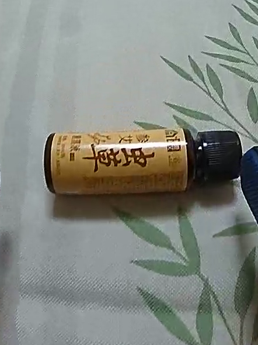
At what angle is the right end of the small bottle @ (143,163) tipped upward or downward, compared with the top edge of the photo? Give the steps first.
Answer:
Ends: right (242,155); left (44,165)
Result: up by 3 degrees
